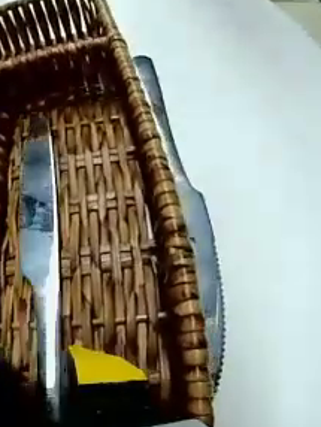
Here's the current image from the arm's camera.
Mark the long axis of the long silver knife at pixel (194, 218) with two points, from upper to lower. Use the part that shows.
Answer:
(136, 56) and (223, 386)
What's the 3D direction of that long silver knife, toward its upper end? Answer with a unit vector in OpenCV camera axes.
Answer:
x=-0.20, y=-0.86, z=0.46
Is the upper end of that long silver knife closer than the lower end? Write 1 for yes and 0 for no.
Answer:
0
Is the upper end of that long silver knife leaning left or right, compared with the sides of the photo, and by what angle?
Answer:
left by 15°
